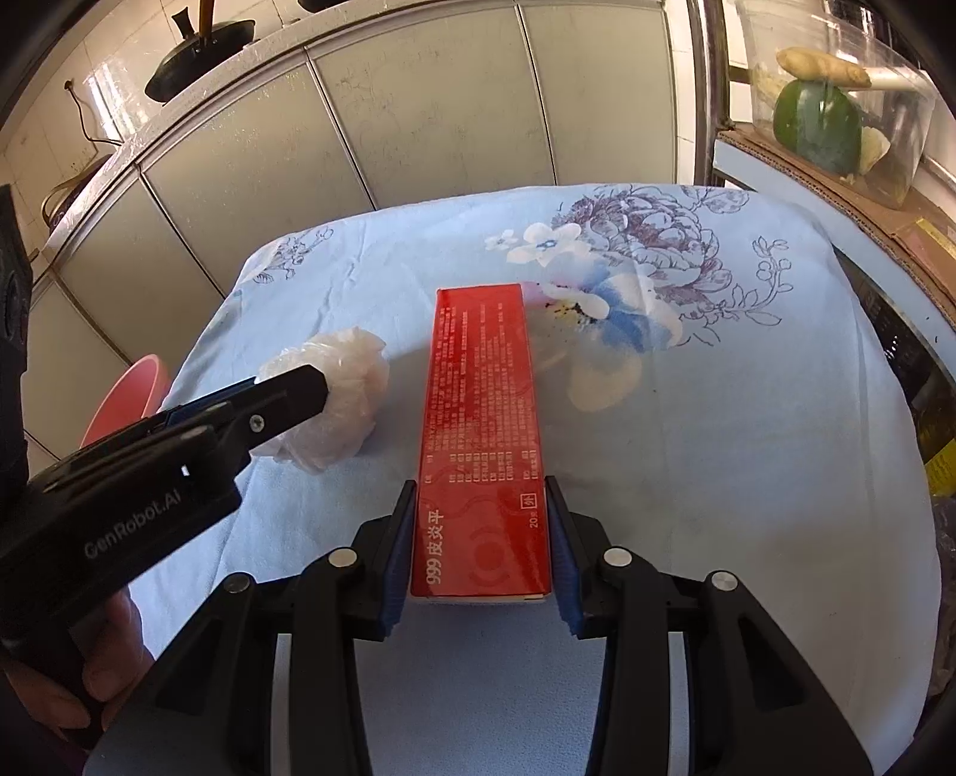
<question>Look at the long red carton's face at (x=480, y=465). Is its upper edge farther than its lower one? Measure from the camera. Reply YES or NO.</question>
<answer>YES</answer>
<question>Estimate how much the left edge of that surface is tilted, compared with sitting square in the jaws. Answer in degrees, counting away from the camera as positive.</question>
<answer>7</answer>
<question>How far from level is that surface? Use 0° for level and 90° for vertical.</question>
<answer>6°.</answer>
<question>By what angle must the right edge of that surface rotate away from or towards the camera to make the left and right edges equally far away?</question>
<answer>Turn it 7° away from the camera.</answer>
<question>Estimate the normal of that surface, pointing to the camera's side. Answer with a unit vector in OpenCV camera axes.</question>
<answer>x=-0.12, y=-0.59, z=-0.80</answer>
